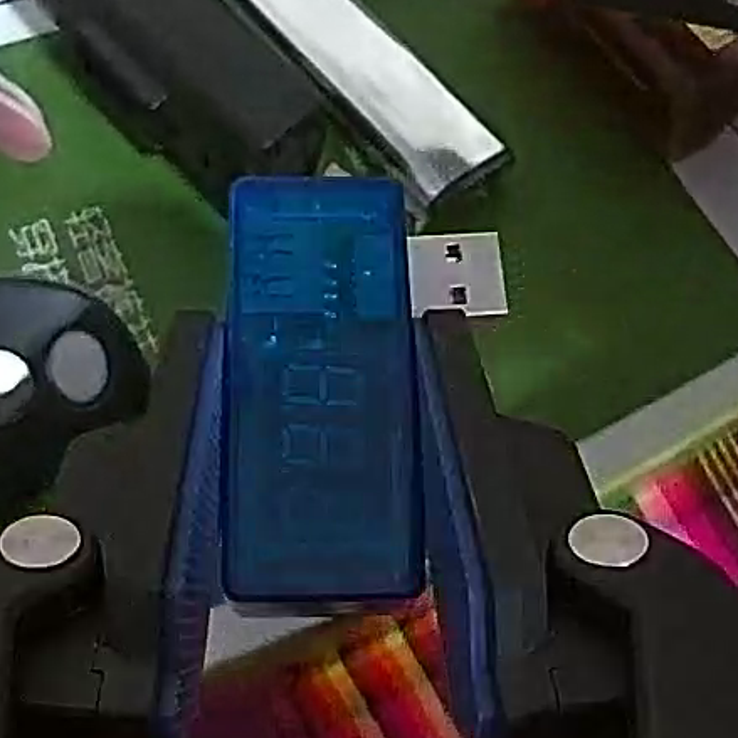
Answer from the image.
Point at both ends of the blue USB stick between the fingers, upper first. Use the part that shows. (330,178) and (314,606)
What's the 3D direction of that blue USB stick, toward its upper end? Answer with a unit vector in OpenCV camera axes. [0.01, -0.95, 0.31]
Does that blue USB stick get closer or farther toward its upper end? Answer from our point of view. Farther
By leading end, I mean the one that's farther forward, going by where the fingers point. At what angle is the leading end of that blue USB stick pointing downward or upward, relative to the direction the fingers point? Up by 40 degrees
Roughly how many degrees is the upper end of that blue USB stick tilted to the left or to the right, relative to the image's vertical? Right by 2 degrees
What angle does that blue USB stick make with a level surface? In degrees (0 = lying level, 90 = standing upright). 8 degrees
